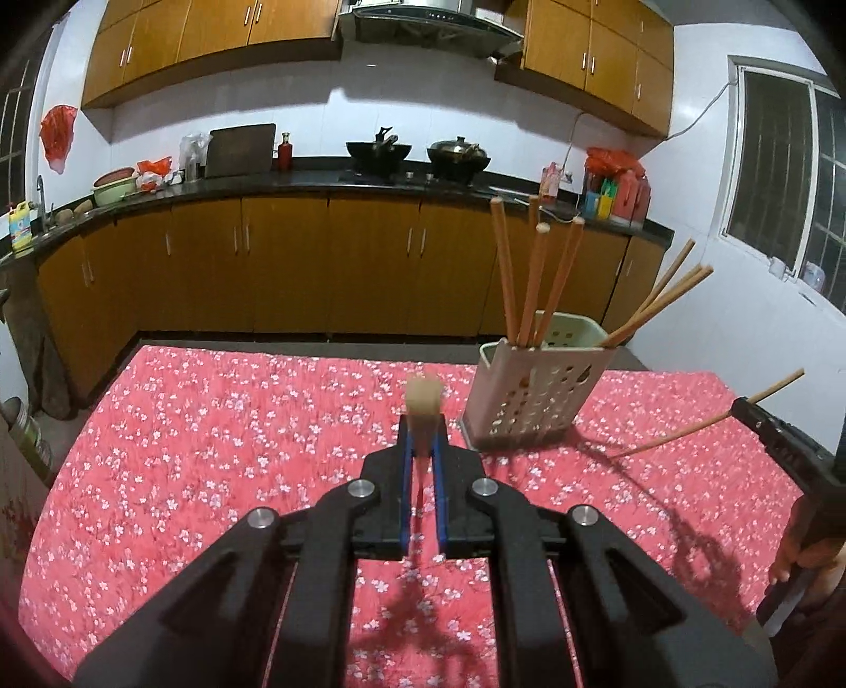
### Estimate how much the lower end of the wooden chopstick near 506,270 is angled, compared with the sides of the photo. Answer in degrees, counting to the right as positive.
7

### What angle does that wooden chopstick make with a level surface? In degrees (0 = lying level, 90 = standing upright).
65 degrees.

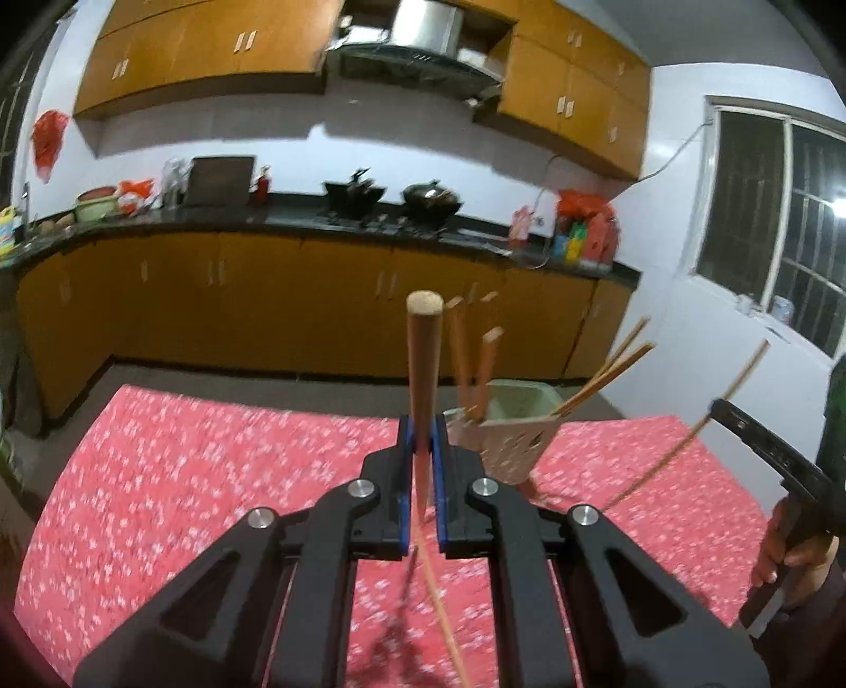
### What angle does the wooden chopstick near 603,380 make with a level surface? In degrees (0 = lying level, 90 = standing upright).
64 degrees.

